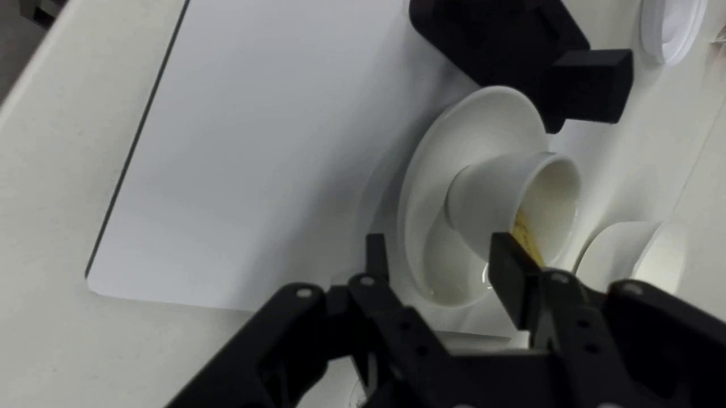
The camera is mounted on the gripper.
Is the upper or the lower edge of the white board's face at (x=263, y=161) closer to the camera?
The upper edge

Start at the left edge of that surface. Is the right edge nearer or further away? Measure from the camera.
Further away

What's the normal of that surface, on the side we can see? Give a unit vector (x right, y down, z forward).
x=0.60, y=0.26, z=-0.76

